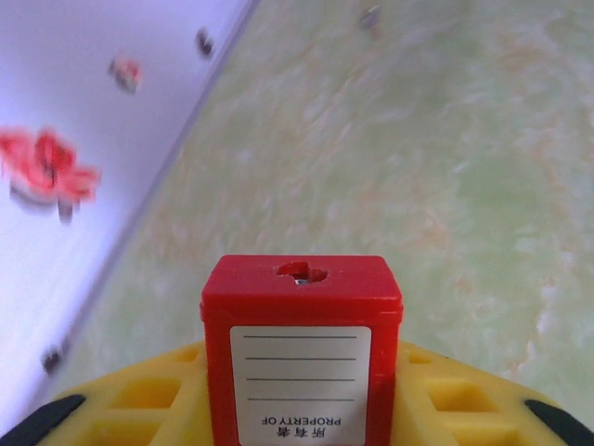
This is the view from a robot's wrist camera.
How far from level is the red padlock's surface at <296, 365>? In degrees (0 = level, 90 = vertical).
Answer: 49°
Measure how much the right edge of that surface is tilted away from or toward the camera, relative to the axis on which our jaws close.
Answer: 0°
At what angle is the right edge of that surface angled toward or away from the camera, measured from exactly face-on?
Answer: toward by 2°
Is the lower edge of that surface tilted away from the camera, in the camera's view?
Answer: yes
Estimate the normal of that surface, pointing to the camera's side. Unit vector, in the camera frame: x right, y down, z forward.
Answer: x=-0.02, y=0.31, z=-0.95
